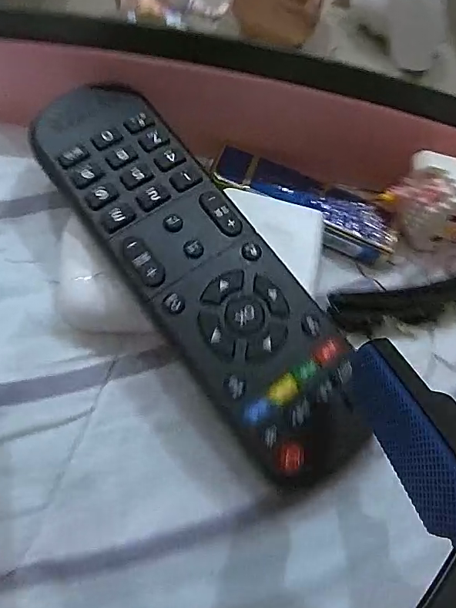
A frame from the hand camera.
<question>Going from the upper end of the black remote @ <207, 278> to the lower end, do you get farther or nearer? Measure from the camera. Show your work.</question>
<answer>Ends: lower <345, 465>; upper <67, 90>
Axis, upper to lower (right, down, forward): x=0.59, y=0.80, z=-0.13
Result: nearer</answer>
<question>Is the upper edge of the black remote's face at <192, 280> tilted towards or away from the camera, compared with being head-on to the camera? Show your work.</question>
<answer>Normal (right, down, forward): x=0.20, y=-0.31, z=-0.93
Result: away</answer>
